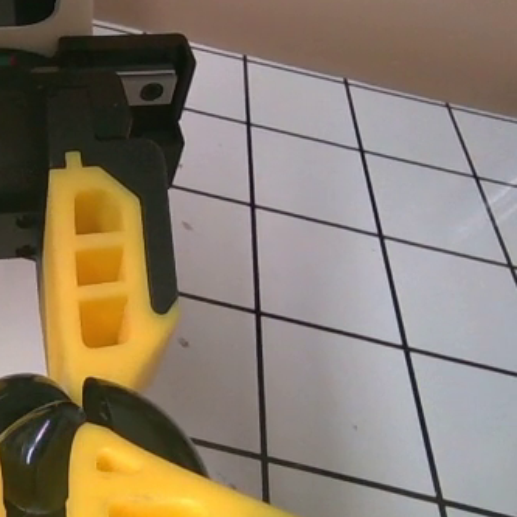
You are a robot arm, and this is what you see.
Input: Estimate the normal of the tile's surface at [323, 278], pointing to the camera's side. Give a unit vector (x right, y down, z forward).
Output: x=0.40, y=-0.60, z=-0.69
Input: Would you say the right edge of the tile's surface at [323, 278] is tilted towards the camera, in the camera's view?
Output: No
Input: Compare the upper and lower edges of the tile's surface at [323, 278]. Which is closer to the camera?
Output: Lower
